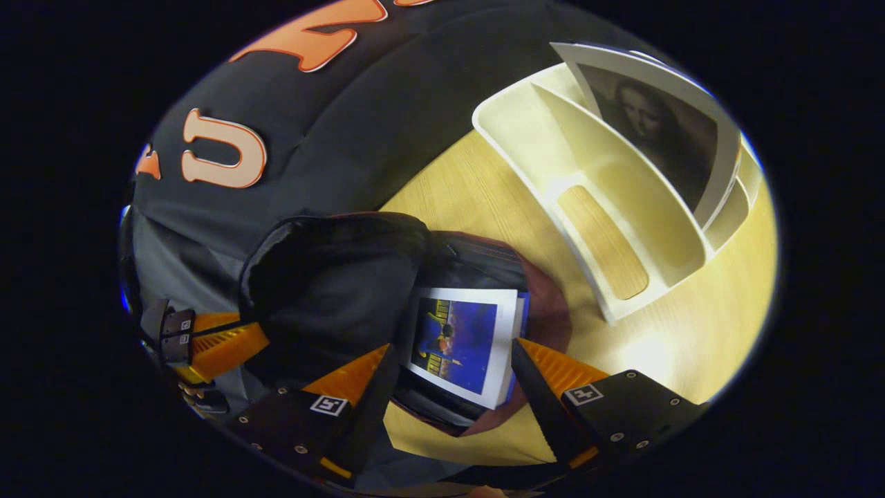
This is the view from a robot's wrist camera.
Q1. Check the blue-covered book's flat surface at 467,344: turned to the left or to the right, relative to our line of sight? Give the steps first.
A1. Normal (right, down, forward): x=-0.71, y=-0.28, z=-0.64
Result: to the left

